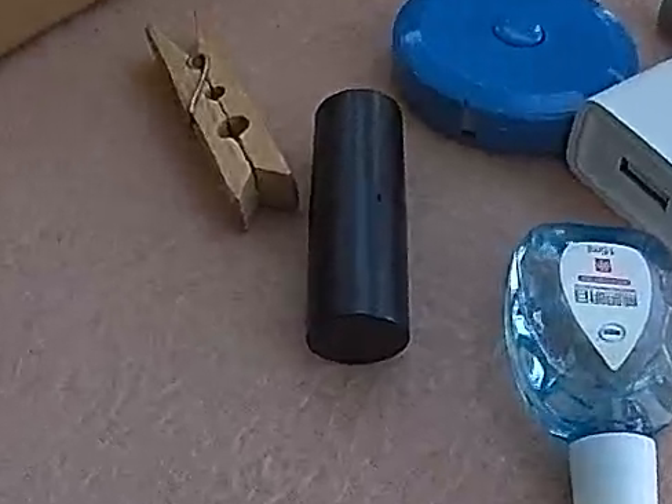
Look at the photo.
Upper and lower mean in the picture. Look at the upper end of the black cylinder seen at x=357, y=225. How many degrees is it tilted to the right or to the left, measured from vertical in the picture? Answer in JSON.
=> {"direction": "right", "degrees": 1}
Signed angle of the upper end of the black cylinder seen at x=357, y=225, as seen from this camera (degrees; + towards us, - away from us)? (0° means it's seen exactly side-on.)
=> -36
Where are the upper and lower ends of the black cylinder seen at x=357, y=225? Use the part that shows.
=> x=360, y=88 and x=354, y=364
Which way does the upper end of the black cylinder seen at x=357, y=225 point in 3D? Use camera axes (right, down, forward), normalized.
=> x=0.02, y=-0.83, z=0.55
